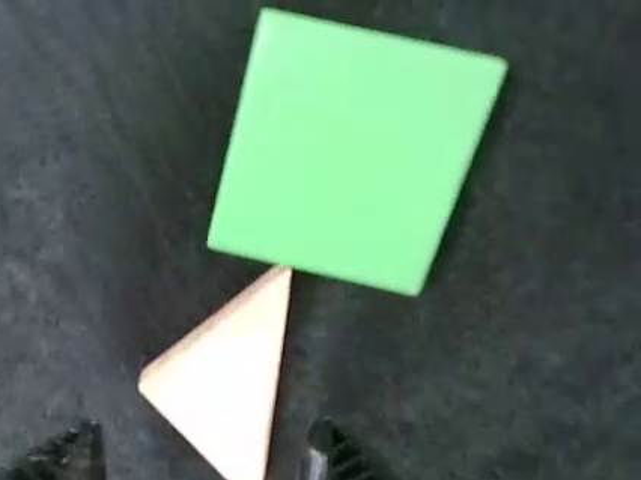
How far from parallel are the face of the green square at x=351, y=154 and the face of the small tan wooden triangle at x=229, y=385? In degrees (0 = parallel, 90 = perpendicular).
2°

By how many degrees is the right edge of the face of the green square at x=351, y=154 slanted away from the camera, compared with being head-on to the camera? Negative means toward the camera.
9

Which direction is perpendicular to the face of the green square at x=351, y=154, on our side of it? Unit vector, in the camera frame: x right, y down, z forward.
x=0.11, y=0.22, z=-0.97

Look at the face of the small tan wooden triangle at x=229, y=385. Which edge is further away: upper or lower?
lower

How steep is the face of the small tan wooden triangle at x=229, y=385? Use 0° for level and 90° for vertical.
2°

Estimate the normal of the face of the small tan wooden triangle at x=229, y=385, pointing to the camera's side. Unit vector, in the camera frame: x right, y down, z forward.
x=0.11, y=0.25, z=-0.96

